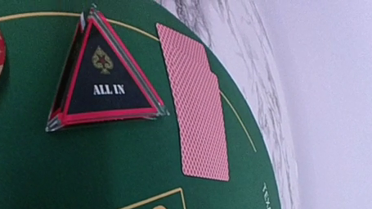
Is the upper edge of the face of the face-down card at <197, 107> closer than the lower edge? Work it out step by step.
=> Normal (right, down, forward): x=0.82, y=-0.28, z=-0.50
Result: No.
